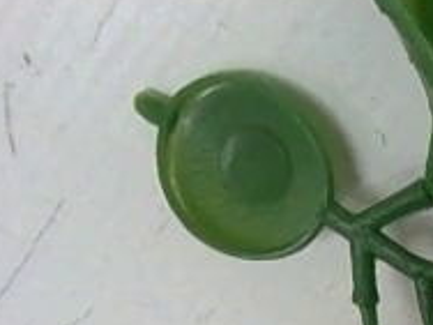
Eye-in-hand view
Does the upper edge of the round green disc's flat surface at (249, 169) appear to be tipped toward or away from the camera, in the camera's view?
Toward.
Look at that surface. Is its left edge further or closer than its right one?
Further.
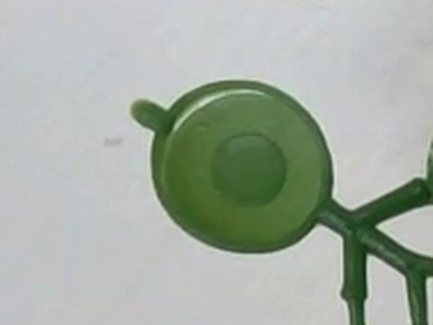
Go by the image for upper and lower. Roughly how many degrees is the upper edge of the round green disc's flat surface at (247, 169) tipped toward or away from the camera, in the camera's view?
6° toward.
